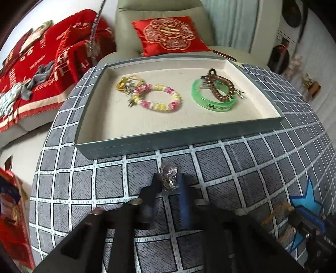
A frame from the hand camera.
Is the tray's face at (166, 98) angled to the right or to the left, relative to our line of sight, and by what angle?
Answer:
0°
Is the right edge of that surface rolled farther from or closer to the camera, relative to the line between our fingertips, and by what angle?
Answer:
0°
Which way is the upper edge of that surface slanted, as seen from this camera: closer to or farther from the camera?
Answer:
farther from the camera
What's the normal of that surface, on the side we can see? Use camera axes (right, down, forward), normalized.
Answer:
x=0.00, y=-0.60, z=-0.80
